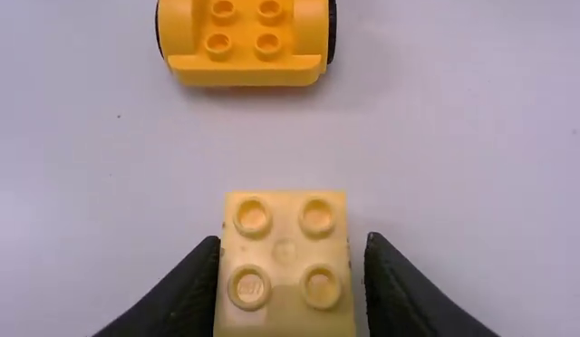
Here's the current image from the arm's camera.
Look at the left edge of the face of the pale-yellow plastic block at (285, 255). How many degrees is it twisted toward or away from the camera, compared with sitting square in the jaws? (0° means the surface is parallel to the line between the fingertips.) away by 2 deg
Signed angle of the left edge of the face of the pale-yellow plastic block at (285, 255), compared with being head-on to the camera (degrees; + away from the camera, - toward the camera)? 4
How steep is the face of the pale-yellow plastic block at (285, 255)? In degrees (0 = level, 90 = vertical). 6 deg
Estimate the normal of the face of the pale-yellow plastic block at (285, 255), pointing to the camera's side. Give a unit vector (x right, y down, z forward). (-0.06, -0.31, -0.95)
